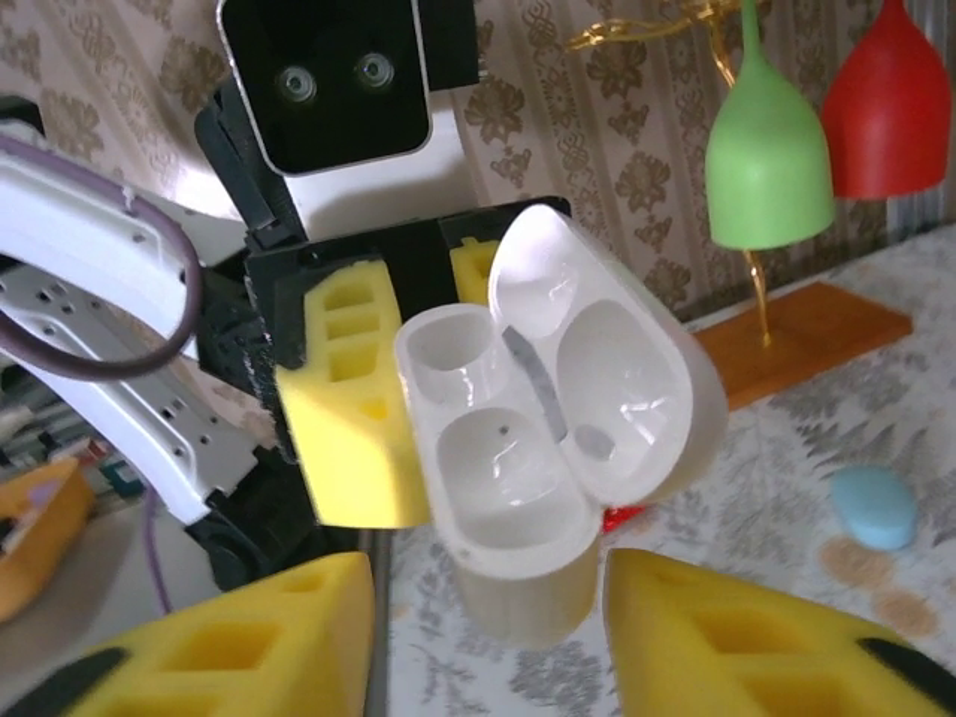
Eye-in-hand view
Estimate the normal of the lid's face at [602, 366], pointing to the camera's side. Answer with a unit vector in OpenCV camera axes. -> (-0.80, -0.23, -0.55)
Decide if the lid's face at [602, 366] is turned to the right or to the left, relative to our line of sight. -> left
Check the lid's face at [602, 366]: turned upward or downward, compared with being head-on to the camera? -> up
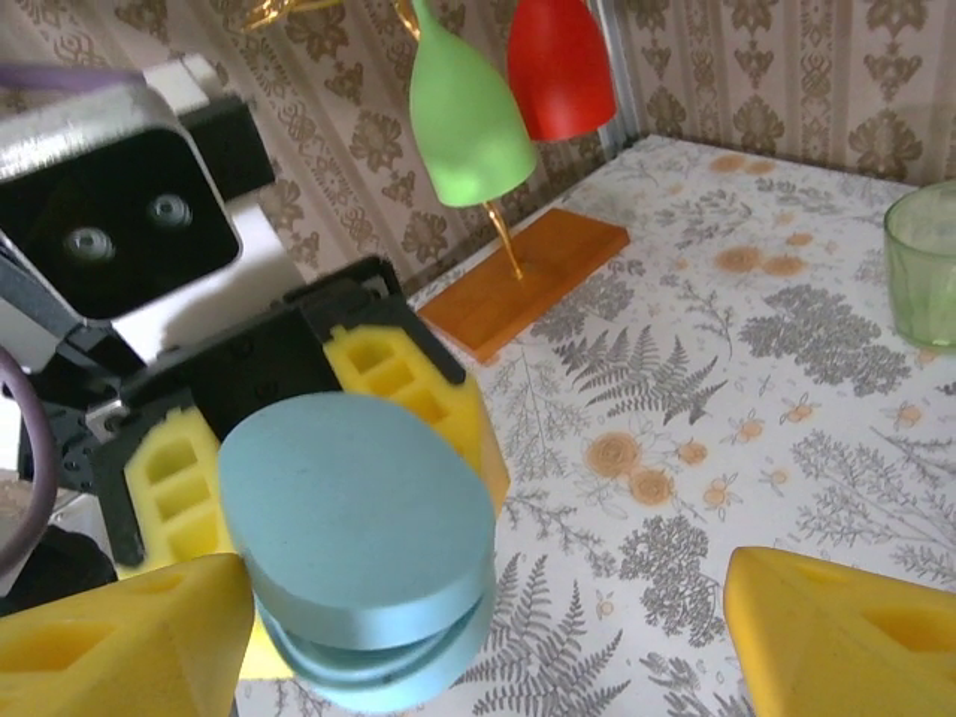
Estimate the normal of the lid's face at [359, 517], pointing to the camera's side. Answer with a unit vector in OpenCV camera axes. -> (-0.01, -0.75, -0.66)
